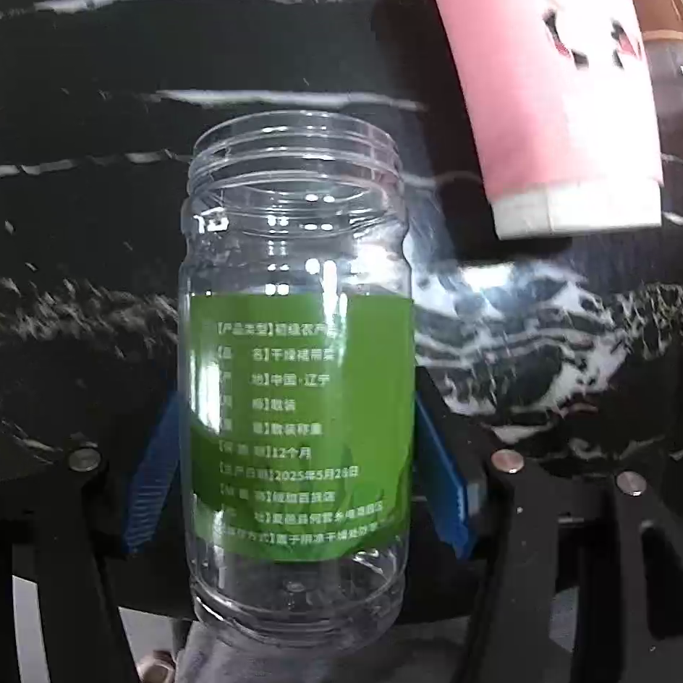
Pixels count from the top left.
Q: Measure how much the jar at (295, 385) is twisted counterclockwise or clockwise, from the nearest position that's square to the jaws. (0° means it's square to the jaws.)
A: 0°
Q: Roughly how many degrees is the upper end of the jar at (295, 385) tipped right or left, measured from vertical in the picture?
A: 0°
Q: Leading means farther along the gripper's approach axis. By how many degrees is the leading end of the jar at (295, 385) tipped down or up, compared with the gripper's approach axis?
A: 64° up
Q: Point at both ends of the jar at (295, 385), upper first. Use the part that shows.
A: (296, 111) and (294, 653)
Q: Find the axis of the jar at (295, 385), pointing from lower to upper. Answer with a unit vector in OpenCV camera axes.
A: x=0.00, y=-1.00, z=-0.02
